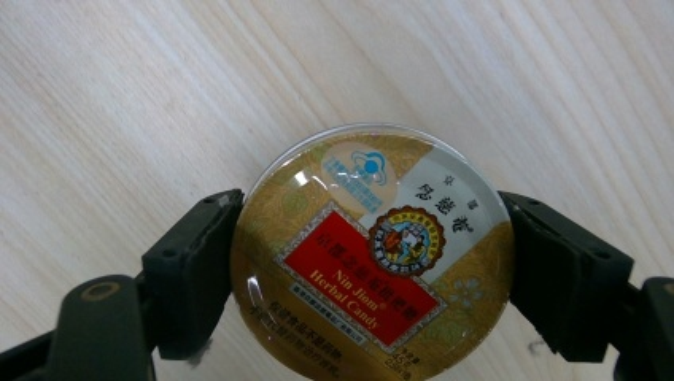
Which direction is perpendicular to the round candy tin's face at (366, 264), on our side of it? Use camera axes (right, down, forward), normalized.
[0.03, 0.24, -0.97]
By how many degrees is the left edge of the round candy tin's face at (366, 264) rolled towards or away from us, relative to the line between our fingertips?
1 deg towards
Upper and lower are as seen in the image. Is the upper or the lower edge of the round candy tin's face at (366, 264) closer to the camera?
upper
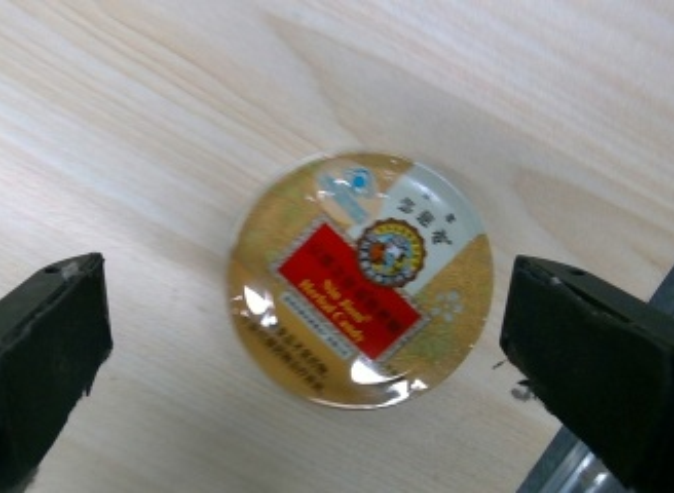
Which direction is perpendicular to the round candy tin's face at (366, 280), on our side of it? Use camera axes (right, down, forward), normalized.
[0.13, 0.14, -0.98]
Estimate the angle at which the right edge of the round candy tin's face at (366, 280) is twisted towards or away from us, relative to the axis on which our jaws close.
2 deg towards
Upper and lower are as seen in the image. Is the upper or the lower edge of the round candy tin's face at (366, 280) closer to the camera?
upper
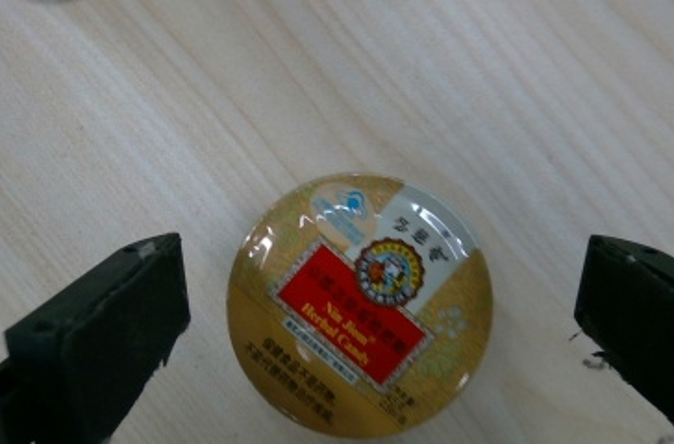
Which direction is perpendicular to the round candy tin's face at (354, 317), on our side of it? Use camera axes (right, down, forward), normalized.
[-0.02, 0.02, -1.00]
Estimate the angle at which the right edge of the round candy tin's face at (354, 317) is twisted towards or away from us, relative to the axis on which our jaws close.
0 deg
